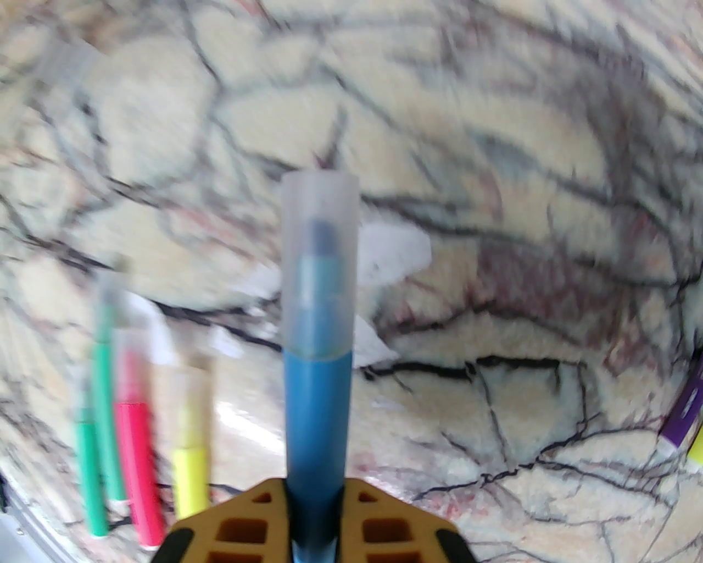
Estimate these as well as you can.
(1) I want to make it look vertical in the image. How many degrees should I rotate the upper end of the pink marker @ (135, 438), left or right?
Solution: Turn it right by 5 degrees.
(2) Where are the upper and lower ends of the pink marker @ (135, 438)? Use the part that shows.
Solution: (132, 323) and (151, 548)
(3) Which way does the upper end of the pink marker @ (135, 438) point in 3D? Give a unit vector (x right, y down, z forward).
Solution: [0.06, -1.00, 0.06]
